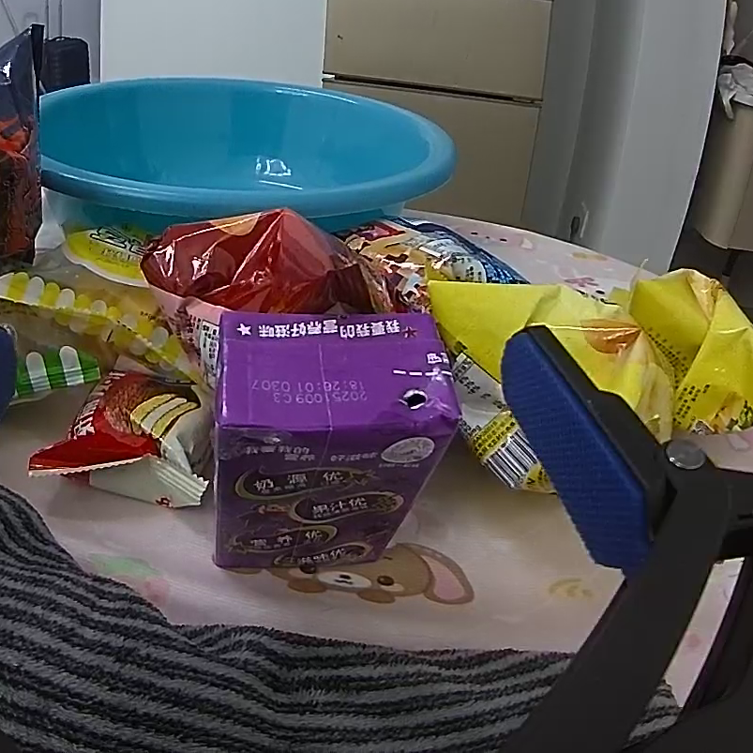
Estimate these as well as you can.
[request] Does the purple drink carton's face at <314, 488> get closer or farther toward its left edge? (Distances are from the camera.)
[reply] closer
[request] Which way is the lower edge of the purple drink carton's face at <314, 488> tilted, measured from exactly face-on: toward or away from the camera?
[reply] away from the camera
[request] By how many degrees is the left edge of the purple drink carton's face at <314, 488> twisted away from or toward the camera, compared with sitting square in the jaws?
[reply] 0 degrees
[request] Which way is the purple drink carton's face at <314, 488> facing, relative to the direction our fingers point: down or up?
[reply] down
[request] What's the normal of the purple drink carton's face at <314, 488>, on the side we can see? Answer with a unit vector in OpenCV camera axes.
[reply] x=0.16, y=0.75, z=-0.64
